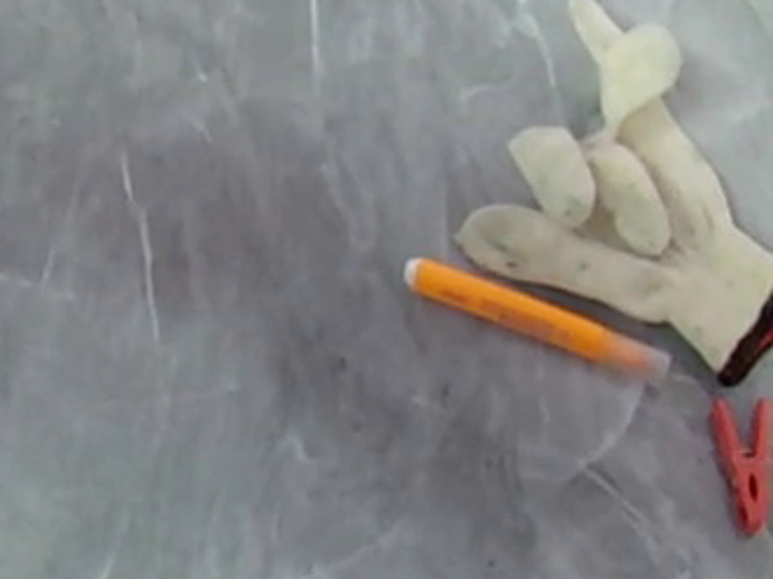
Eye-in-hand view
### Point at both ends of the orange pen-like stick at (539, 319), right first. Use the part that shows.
(667, 371) and (405, 271)

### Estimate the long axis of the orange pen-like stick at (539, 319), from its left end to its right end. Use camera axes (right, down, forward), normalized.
(0.93, 0.28, -0.24)

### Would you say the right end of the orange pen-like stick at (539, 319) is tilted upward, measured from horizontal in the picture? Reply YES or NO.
NO

